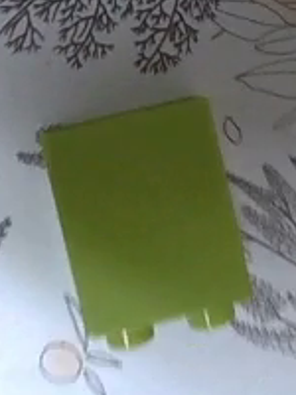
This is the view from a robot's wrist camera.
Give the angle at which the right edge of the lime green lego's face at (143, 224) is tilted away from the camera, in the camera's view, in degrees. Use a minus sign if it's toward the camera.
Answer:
5
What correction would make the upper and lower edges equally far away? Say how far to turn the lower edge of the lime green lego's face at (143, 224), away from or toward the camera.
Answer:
turn it toward the camera by 11 deg
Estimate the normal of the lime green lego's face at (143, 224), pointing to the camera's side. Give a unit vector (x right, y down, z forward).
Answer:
x=0.09, y=0.15, z=-0.98
